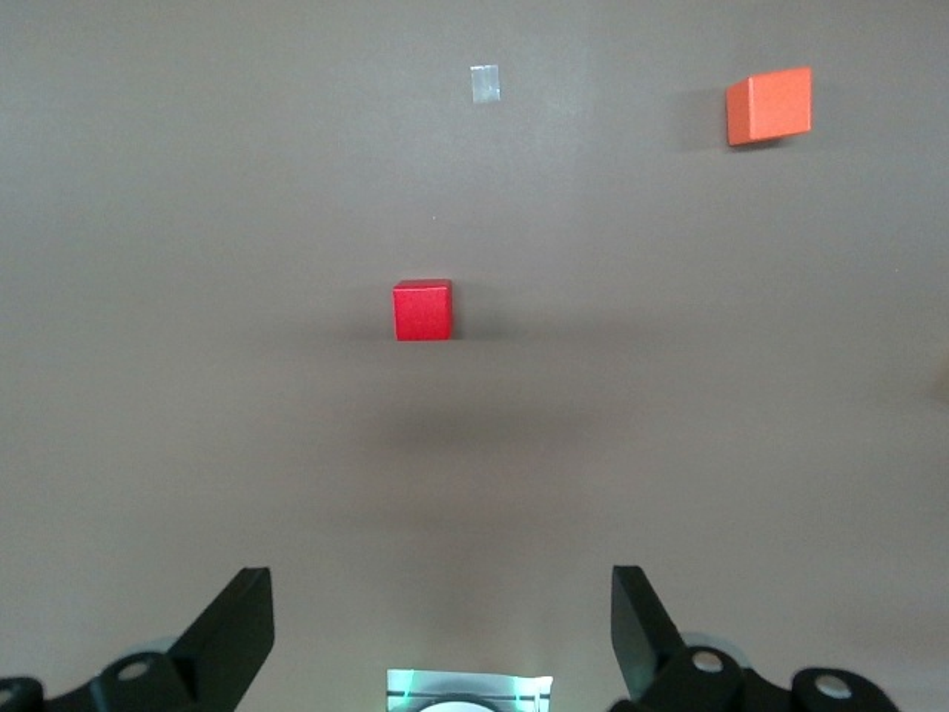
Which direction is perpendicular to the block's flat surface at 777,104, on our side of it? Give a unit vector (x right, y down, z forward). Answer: [-0.04, 0.24, -0.97]
